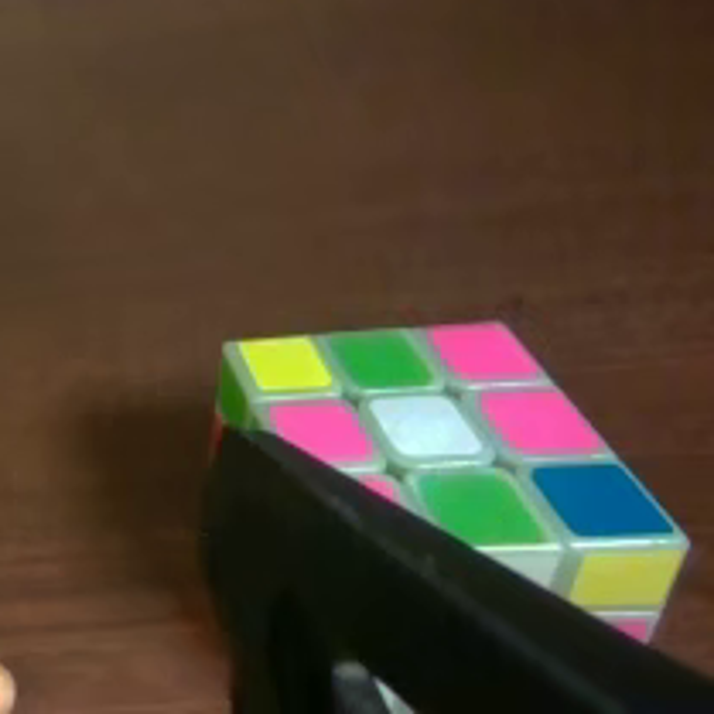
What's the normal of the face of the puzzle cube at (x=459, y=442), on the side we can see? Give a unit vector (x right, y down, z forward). [0.17, -0.73, -0.66]
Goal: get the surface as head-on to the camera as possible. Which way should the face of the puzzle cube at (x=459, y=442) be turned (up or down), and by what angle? turn it 45 degrees down
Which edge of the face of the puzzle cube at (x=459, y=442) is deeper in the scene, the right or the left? right
